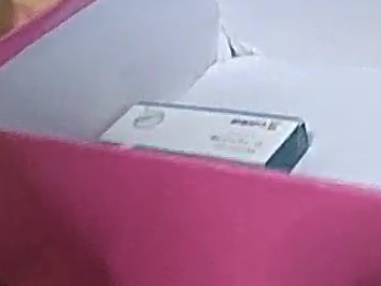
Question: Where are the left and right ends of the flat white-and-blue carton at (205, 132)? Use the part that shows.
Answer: (102, 121) and (308, 146)

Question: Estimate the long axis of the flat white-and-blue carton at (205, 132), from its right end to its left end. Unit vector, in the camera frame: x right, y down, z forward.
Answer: x=-0.80, y=-0.11, z=0.59

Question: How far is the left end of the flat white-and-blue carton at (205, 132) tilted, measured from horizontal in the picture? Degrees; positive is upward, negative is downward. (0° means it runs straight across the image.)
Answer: 7

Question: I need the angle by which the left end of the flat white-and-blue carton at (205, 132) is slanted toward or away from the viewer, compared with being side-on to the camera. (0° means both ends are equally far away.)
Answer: 36° away from the viewer.

